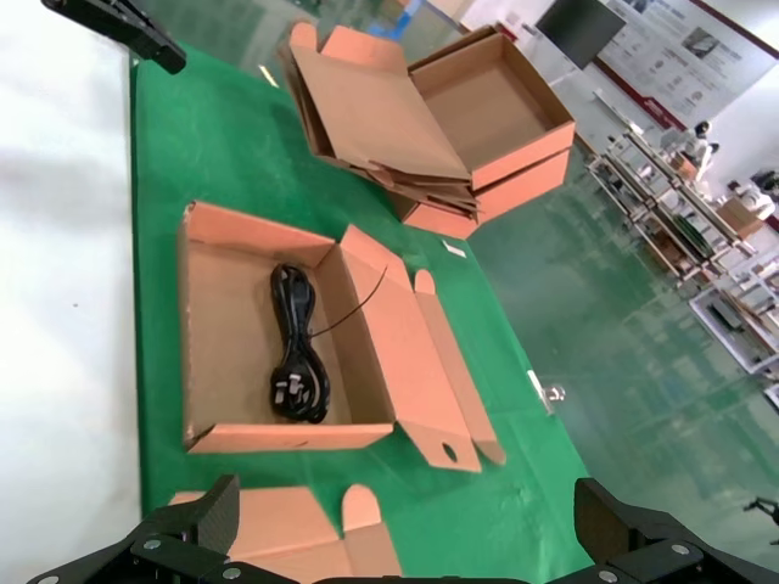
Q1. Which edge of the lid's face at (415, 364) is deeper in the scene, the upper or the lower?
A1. the upper edge

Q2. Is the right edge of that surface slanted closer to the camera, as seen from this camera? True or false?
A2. false

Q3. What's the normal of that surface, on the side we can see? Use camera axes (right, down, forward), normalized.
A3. (0.78, -0.52, -0.33)

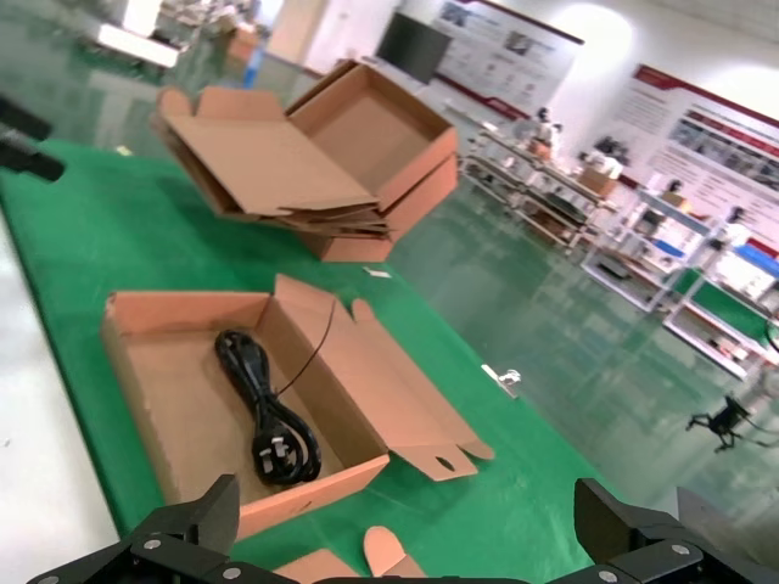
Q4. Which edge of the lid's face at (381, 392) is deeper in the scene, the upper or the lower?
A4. the upper edge

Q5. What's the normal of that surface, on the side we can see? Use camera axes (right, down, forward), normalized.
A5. (0.64, -0.75, -0.17)

